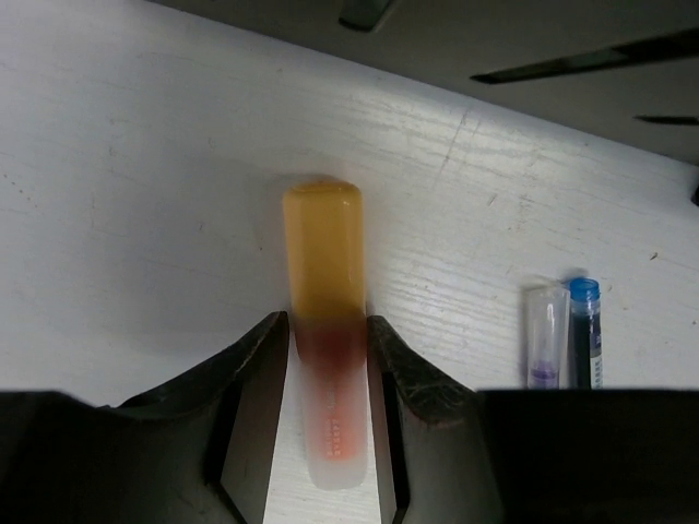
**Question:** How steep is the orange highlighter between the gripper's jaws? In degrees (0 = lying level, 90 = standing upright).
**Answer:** 2 deg.

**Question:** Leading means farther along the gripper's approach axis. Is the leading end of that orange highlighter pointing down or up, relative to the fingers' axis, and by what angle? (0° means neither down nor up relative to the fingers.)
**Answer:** 63 deg up.

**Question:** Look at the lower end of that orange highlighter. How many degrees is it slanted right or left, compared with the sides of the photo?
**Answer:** 1 deg right.

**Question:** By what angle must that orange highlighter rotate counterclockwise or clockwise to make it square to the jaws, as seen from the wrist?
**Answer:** Turn it 1 deg clockwise.

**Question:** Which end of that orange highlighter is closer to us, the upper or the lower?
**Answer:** The upper end.

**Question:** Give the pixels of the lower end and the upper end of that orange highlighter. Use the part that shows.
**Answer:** (x=335, y=488) and (x=327, y=182)

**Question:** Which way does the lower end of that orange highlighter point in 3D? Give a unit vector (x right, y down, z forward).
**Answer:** x=0.01, y=0.92, z=0.39

